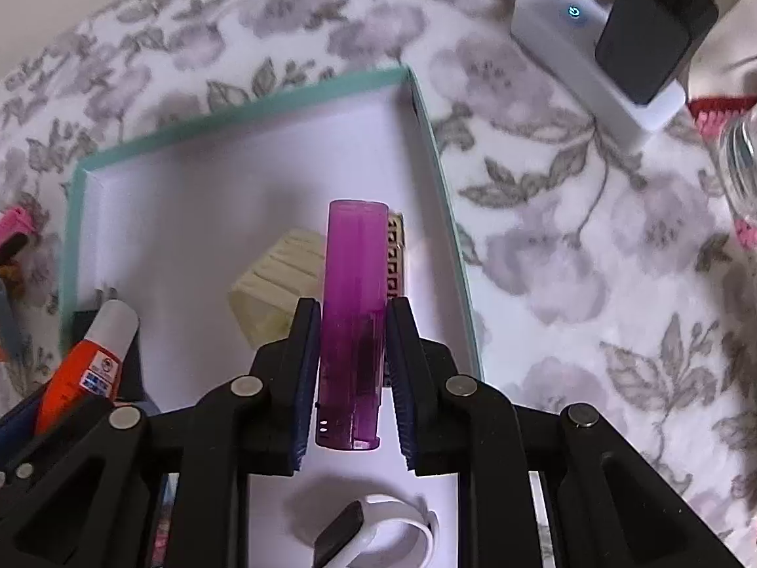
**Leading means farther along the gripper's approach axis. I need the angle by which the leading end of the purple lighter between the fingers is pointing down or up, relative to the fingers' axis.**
up by 61°

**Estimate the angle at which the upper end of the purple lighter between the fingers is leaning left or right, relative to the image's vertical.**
right by 3°

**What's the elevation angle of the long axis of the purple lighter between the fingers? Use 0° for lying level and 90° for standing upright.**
5°

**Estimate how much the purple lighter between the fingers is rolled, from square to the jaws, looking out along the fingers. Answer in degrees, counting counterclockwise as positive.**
-3

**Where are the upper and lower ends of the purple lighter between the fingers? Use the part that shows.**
(360, 200) and (347, 450)

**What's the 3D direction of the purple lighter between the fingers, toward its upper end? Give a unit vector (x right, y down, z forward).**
x=0.04, y=-1.00, z=0.06

